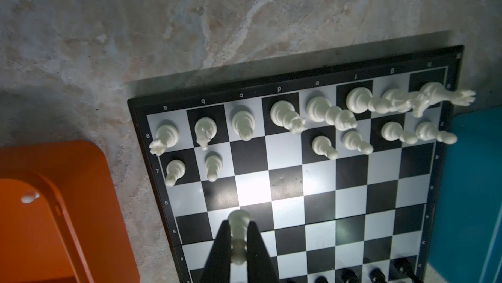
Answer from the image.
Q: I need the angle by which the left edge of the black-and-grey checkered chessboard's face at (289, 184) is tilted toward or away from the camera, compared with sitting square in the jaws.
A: toward by 2 degrees
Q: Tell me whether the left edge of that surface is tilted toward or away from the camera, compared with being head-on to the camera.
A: toward
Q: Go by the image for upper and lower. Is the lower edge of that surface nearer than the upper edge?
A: no
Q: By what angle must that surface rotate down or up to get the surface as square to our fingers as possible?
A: turn it down by 11 degrees
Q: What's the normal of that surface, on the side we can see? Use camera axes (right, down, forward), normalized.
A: x=0.12, y=0.36, z=-0.93
